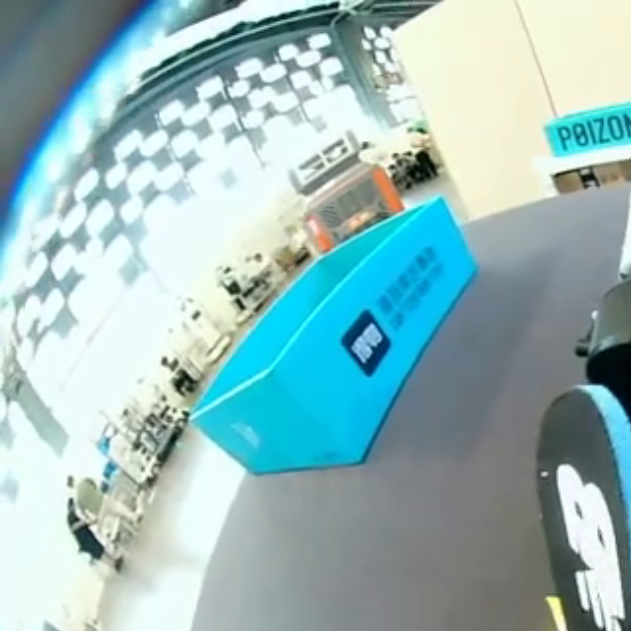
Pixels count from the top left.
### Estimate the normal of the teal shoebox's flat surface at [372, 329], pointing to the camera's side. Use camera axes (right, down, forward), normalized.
(0.55, -0.24, -0.80)

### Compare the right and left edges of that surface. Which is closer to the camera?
left

